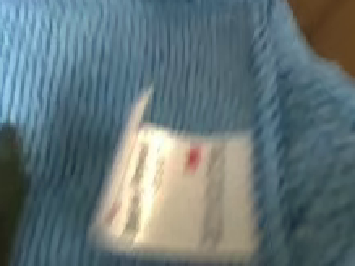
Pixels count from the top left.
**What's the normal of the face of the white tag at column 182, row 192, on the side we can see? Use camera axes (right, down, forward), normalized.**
[-0.14, -0.28, -0.95]

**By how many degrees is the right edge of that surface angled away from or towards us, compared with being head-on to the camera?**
towards by 8 deg

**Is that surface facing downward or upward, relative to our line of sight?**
up

